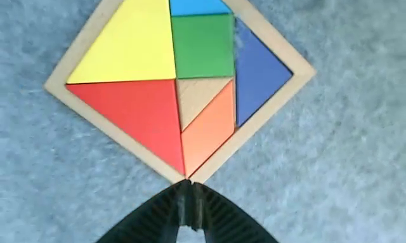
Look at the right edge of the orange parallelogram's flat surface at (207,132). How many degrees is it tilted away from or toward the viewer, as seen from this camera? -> 1° away from the viewer.
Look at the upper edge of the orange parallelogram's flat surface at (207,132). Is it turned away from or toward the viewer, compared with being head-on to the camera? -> Toward the viewer.
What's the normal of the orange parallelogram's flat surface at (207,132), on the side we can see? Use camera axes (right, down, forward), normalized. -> [0.01, 0.36, -0.93]
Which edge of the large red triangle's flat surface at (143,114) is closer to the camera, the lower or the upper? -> The upper edge.
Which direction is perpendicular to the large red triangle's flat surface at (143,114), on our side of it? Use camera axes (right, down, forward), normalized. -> [-0.02, 0.35, -0.93]
